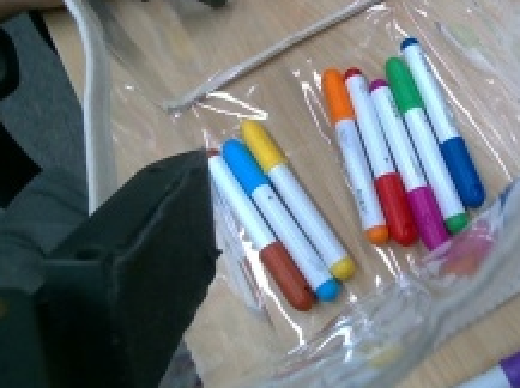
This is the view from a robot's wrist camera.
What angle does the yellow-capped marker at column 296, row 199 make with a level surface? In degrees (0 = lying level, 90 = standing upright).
0 deg.
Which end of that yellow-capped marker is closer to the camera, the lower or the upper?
Lower.
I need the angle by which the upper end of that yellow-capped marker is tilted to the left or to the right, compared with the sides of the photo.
Left by 33 deg.
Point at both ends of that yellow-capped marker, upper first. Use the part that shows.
column 245, row 121 and column 349, row 277
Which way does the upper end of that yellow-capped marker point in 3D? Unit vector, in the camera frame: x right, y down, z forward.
x=-0.48, y=-0.76, z=0.44
